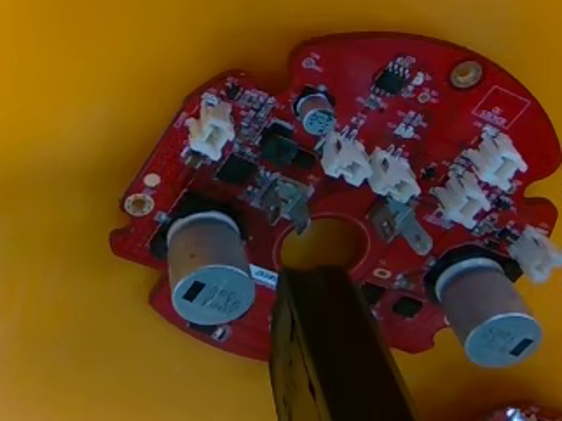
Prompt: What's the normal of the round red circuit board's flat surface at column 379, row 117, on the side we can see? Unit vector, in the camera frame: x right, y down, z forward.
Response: x=0.21, y=0.66, z=-0.72

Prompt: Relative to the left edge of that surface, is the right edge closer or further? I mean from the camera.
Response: further

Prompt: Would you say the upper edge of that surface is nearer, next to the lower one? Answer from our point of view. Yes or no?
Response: yes

